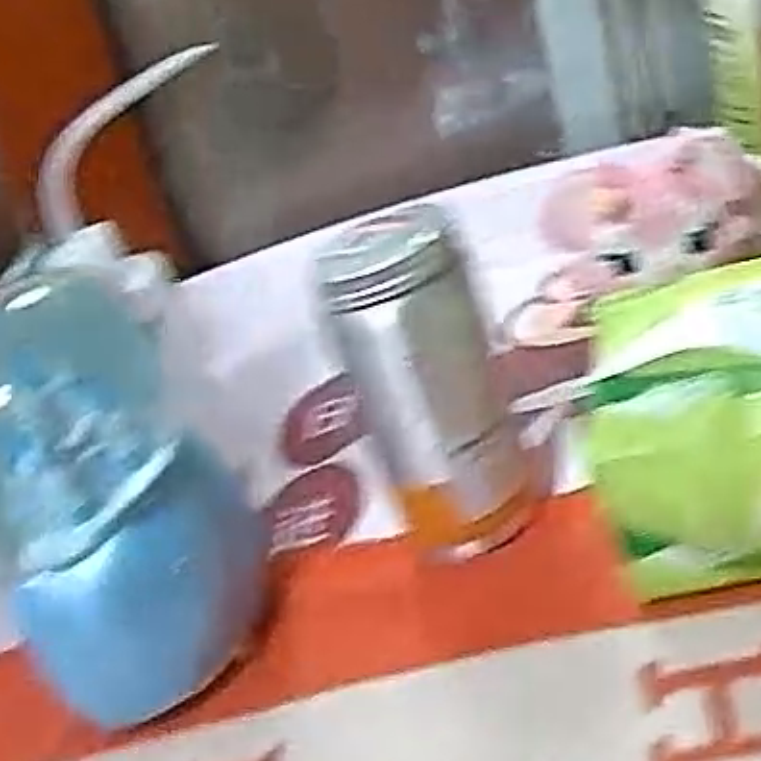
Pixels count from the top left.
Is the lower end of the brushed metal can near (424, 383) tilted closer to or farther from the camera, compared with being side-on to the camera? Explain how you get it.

Ends: lower (495, 548); upper (362, 216)
Axis, upper to lower (right, down, forward): [0.41, 0.85, 0.33]
Result: Farther

